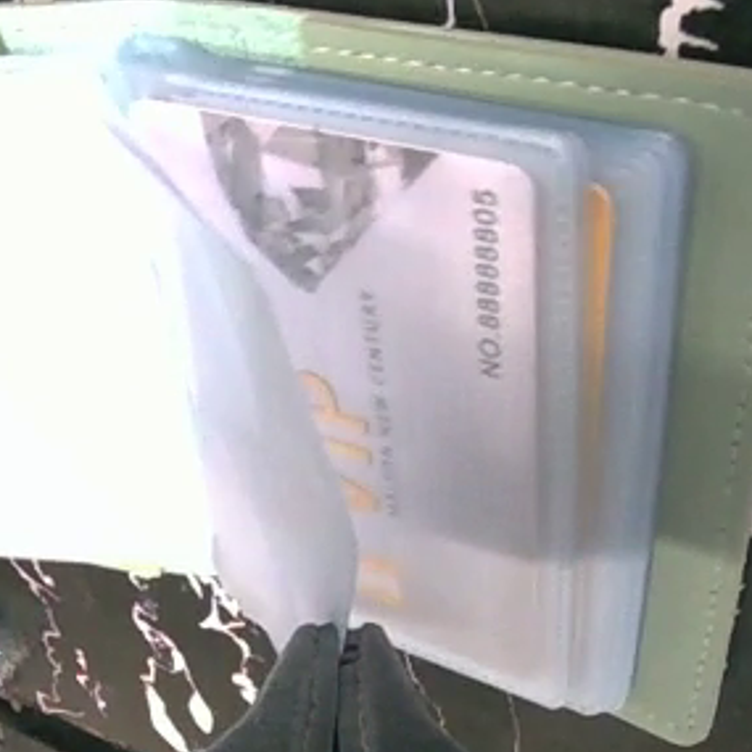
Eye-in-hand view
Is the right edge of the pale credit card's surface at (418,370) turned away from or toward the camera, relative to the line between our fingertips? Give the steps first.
Normal (right, down, forward): [-0.36, 0.57, -0.74]
Line between the fingertips: [1.00, 0.00, 0.03]
Result: Toward the camera.
